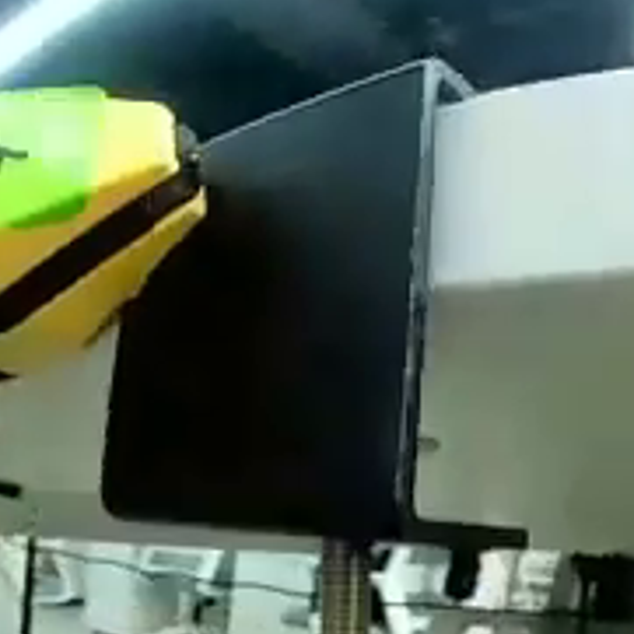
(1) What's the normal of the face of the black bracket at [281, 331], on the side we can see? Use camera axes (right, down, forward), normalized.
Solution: [-0.61, -0.27, -0.75]
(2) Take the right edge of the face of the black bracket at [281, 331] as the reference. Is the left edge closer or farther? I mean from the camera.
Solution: farther
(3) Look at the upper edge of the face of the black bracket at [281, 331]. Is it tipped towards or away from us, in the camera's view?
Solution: away from us
